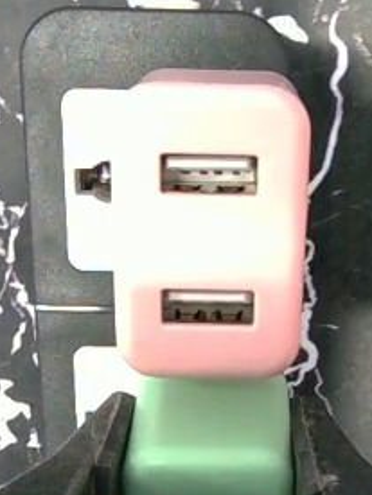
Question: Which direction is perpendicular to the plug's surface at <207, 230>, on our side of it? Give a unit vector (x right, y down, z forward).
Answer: x=-0.06, y=0.25, z=-0.97

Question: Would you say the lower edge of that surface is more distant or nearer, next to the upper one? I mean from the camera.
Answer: more distant

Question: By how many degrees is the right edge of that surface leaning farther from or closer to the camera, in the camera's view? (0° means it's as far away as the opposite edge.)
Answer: 2° closer

